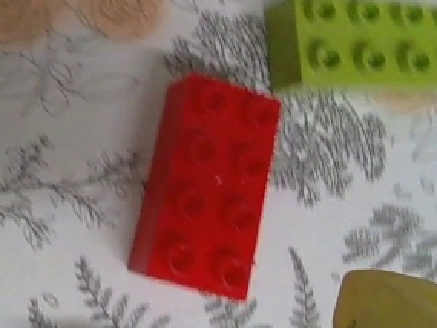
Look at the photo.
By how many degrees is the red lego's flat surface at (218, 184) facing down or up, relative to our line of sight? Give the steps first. Normal (right, down, forward): x=0.39, y=-0.09, z=-0.92
Result: 4 deg up.
